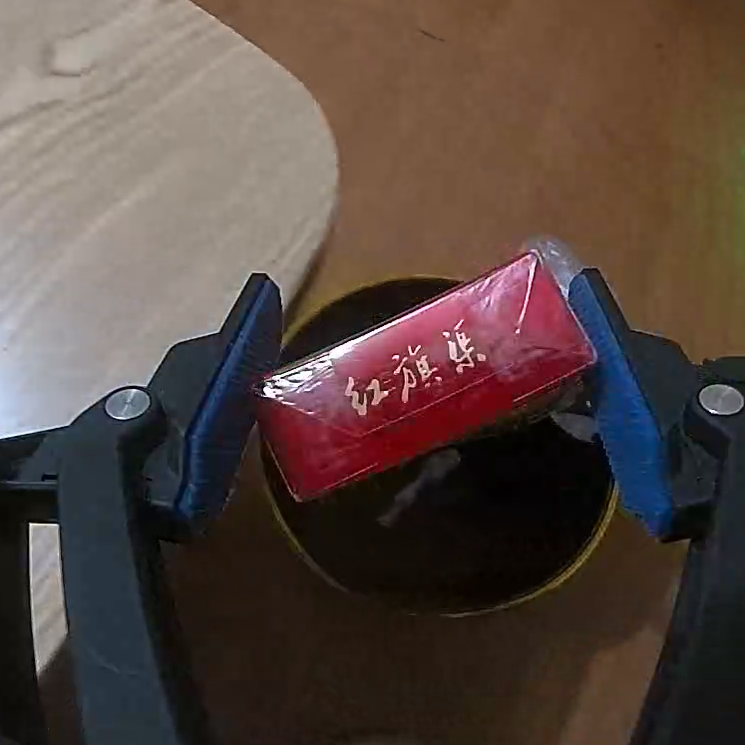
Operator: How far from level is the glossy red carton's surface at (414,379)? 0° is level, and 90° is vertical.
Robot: 21 degrees
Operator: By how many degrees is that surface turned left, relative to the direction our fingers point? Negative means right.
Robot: 0
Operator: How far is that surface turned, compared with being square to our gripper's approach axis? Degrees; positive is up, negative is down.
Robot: 44
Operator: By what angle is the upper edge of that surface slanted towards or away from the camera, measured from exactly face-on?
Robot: Away from the camera by 6 degrees
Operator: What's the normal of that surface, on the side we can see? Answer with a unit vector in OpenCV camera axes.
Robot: (-0.06, -0.11, -0.99)
